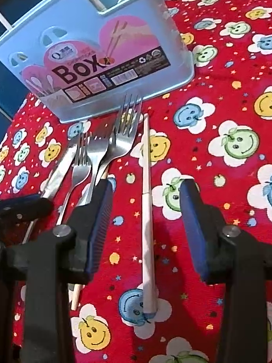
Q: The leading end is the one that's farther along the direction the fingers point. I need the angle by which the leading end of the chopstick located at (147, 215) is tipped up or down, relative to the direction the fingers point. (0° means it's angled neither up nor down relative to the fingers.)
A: 31° up
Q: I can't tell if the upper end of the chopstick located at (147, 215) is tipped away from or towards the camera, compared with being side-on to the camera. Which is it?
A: away from the camera
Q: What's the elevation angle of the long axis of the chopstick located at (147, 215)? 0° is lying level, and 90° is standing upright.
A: 0°
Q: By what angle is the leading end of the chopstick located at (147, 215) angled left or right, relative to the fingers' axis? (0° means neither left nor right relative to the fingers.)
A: 1° left
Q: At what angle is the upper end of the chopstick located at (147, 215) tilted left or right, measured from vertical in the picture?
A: 1° left
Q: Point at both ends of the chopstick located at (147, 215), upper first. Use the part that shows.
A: (145, 113) and (148, 315)
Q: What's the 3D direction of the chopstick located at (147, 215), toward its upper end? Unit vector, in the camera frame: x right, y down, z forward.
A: x=0.01, y=-0.86, z=0.51
